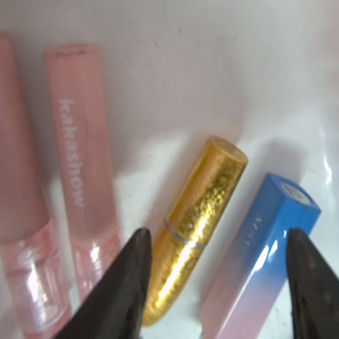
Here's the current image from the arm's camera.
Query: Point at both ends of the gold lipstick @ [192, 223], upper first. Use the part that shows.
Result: [230, 142] and [145, 326]
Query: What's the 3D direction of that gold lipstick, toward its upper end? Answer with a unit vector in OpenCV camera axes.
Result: x=0.40, y=-0.84, z=-0.36
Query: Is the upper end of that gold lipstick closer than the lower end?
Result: Yes.
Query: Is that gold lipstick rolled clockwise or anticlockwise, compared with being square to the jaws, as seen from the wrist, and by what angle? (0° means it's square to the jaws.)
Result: 28 deg clockwise.
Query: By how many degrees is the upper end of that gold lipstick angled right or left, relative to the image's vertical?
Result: 25 deg right.
